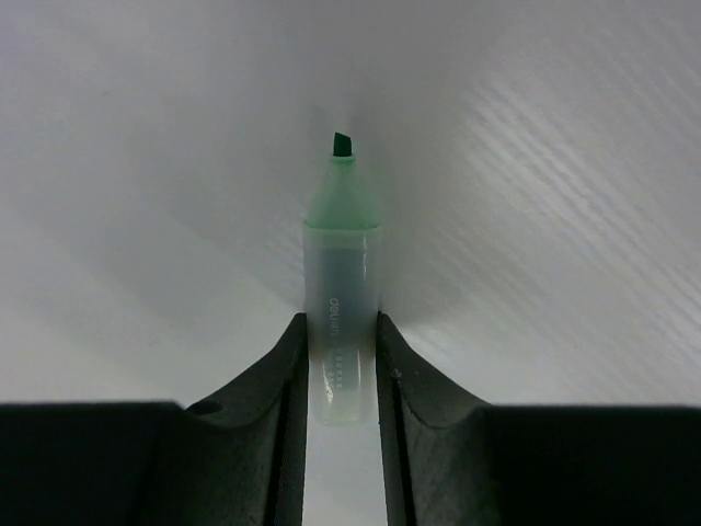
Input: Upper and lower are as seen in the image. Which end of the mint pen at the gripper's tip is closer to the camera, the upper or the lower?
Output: The upper end
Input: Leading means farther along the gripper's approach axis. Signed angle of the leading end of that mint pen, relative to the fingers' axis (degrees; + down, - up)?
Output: -64
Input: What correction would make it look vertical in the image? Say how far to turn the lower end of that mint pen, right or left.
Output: Turn it 1° right
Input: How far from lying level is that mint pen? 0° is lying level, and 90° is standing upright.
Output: 1°
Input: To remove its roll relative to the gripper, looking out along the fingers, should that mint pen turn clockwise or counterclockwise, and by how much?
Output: Turn it 1° counterclockwise
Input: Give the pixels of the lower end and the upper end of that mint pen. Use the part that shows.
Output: (x=341, y=424) and (x=344, y=134)
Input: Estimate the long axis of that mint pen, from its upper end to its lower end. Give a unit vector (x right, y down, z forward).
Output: x=-0.02, y=0.92, z=0.39
